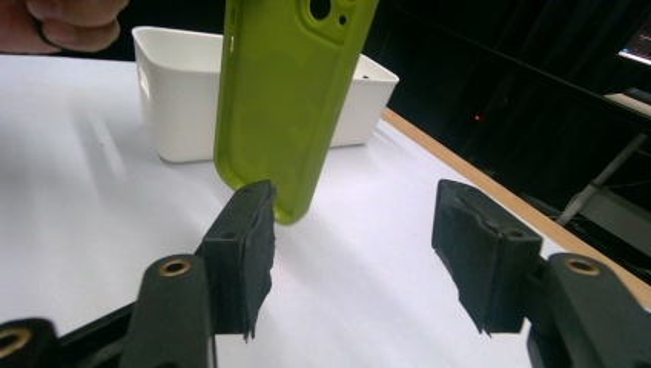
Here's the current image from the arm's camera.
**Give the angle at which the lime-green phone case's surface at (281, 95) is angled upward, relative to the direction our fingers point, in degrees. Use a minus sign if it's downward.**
-6

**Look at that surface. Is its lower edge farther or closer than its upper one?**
Farther.

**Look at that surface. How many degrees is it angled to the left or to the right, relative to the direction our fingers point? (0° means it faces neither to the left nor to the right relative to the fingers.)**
Left by 38°.

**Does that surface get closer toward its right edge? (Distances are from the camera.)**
Yes.

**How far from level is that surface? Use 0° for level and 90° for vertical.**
89°.

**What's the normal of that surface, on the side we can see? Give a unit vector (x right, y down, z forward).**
(-0.61, 0.31, -0.73)

